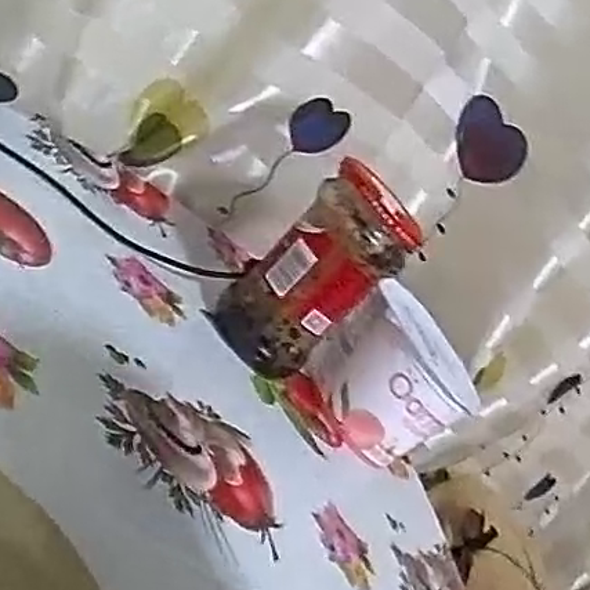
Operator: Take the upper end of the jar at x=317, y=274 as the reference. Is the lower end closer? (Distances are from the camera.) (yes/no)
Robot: no
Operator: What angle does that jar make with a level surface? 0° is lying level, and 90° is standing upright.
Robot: 90°
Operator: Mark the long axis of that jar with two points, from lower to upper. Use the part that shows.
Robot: x=238, y=354 and x=392, y=192
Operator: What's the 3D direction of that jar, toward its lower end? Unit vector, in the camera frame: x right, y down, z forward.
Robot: x=-0.70, y=0.67, z=0.26
